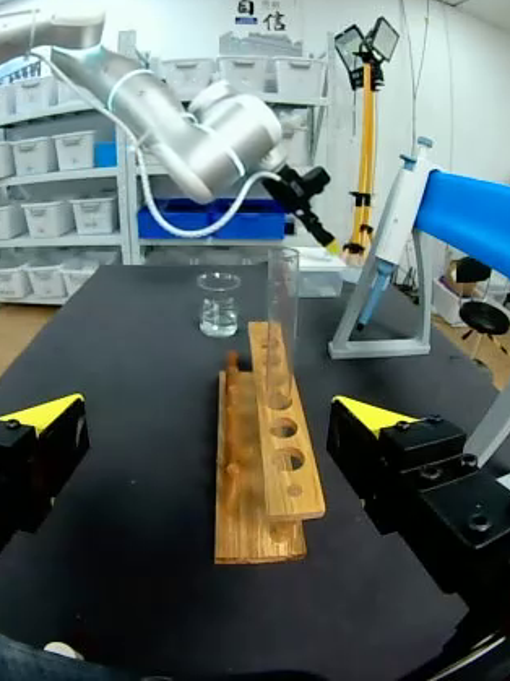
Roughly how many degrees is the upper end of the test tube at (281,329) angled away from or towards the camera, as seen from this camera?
towards the camera by 31°

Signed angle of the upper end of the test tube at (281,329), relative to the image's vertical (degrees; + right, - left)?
3

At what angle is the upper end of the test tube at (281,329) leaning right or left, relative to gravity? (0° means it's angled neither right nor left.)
left by 2°

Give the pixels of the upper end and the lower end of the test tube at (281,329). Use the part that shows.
(284,249) and (275,408)

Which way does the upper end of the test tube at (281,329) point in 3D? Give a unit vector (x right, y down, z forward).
x=0.01, y=-0.85, z=-0.52

